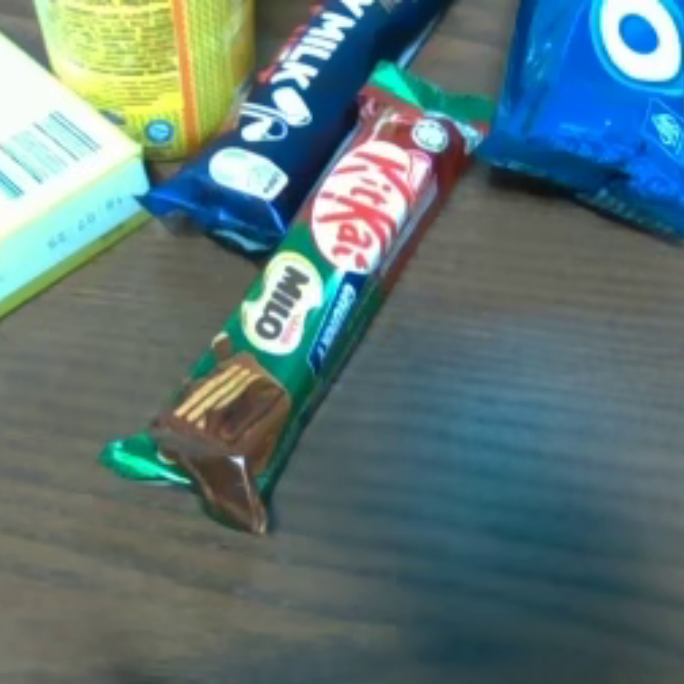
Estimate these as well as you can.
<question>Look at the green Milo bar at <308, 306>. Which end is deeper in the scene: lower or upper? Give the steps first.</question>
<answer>Ends: upper <454, 77>; lower <178, 511>
Axis, lower to upper (right, down, forward): [0.44, -0.73, 0.53]
Result: upper</answer>
